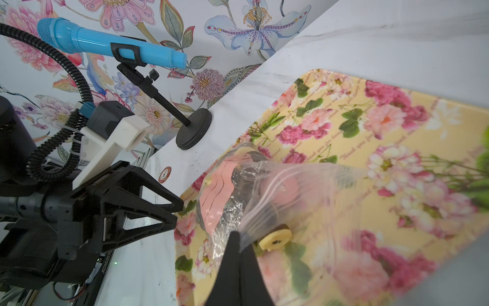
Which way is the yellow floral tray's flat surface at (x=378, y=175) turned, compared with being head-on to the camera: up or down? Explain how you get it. Normal (right, down, forward): (-0.58, -0.52, -0.62)
Result: up
